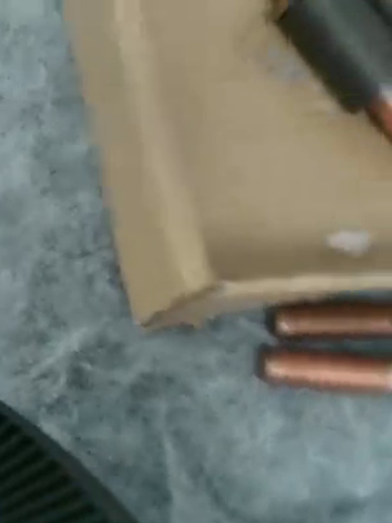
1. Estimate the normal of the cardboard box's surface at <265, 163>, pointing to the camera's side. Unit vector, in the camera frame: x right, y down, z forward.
[0.34, -0.27, -0.90]
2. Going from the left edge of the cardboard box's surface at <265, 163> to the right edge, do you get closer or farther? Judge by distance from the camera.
farther
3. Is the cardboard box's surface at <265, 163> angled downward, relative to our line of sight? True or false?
false
